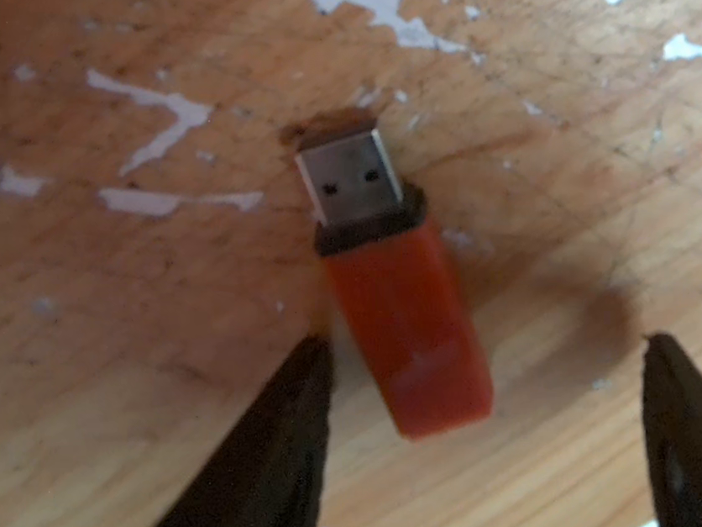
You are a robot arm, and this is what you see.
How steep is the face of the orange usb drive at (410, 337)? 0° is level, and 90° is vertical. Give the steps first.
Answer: Normal (right, down, forward): [-0.11, 0.62, -0.78]
Up: [-0.09, 0.62, -0.78]
Result: 1 deg
